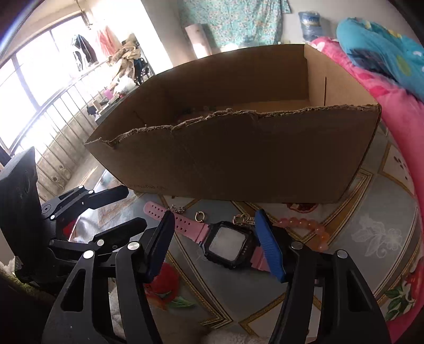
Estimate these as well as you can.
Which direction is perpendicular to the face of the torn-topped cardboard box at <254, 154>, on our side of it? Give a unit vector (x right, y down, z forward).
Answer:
[-0.20, 0.85, -0.48]
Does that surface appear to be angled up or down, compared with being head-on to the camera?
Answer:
Down
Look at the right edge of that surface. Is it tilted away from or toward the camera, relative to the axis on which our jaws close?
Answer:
Toward
